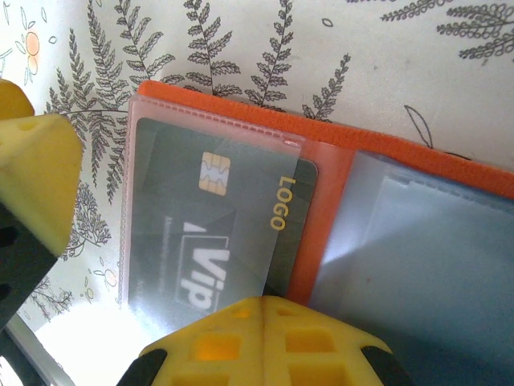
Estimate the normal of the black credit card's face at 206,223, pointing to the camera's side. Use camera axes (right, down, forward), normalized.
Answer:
x=-0.39, y=0.25, z=-0.88
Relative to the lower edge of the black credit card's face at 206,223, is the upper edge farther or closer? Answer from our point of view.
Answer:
closer
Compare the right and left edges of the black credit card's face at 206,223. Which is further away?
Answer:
left
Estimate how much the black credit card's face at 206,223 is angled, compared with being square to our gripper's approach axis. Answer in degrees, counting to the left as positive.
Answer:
23
